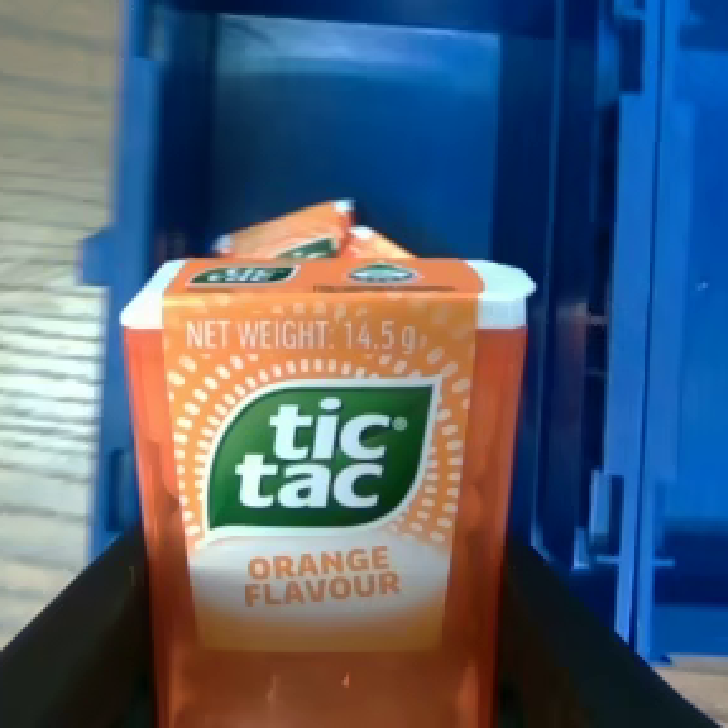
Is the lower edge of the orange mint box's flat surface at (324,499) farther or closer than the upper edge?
Farther
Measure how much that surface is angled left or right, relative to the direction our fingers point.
Right by 2 degrees
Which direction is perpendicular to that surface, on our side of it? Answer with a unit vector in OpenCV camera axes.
[0.03, 0.27, -0.96]
